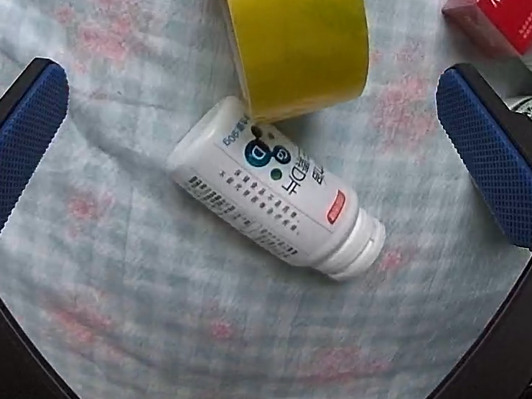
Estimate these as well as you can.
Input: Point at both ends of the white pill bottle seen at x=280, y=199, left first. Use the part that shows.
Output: x=190, y=129 and x=374, y=261
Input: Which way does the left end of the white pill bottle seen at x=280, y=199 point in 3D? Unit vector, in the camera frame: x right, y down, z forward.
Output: x=-0.74, y=-0.58, z=-0.35
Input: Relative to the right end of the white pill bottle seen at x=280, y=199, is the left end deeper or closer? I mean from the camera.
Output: closer
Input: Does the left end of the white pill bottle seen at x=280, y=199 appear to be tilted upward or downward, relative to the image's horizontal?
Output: upward
